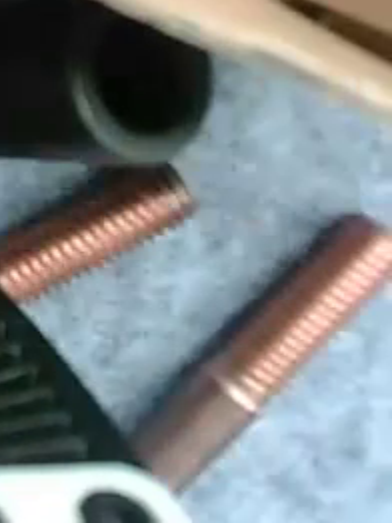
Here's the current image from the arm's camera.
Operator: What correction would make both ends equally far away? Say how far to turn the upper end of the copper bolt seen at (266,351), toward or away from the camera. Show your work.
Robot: Ends: upper (383,227); lower (153,470)
Axis, lower to upper (right, down, forward): [0.65, -0.76, -0.10]
Result: Turn it 7° away from the camera.
